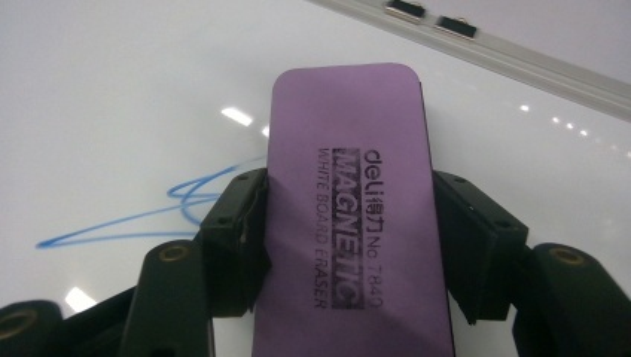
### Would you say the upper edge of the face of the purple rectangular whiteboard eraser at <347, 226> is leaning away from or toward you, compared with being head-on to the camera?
away from me

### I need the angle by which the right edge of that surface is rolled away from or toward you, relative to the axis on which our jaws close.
7 deg toward me

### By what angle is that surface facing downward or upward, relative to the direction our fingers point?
35 deg upward

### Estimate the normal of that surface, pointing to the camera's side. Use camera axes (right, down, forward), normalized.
(-0.11, -0.30, -0.95)

